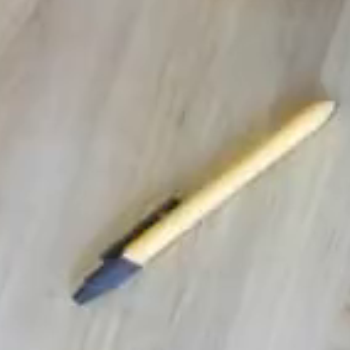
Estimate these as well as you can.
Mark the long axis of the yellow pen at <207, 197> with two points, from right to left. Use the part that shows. <334, 105> and <72, 296>
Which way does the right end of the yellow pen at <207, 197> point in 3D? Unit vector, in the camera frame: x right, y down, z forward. x=0.74, y=-0.60, z=-0.31
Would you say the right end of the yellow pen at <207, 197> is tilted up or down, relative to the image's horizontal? Up.
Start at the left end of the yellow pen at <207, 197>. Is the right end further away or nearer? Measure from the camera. Nearer.
